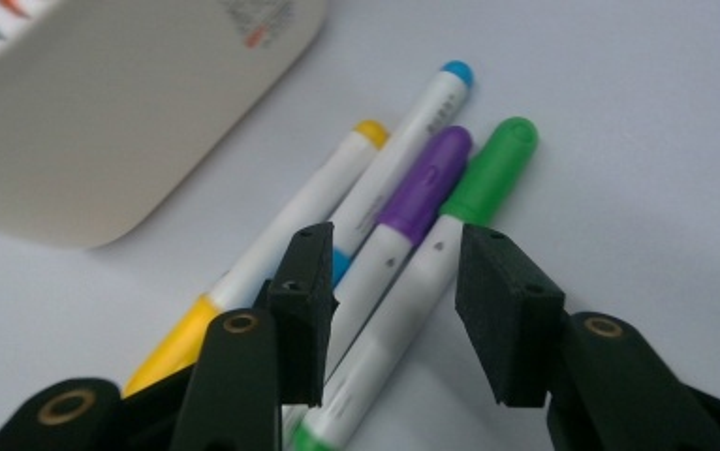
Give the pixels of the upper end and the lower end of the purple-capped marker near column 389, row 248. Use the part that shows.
column 461, row 127 and column 316, row 370
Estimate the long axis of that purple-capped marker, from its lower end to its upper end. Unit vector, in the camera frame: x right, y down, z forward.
[0.52, -0.83, 0.20]
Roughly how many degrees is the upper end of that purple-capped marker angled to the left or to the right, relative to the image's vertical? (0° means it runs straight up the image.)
To the right by 31°
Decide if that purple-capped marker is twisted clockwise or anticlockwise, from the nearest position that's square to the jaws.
Clockwise
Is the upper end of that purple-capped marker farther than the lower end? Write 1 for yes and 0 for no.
1
